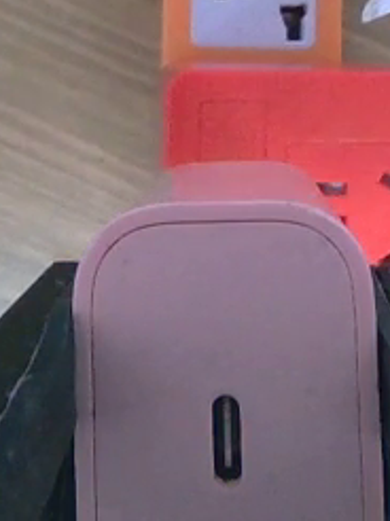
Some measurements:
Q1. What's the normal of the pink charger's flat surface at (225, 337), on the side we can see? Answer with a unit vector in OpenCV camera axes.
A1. x=-0.05, y=0.13, z=-0.99

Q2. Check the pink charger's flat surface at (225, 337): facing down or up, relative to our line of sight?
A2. Down.

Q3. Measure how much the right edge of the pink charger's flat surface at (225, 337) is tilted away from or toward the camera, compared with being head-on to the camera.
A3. 1 degree toward the camera.

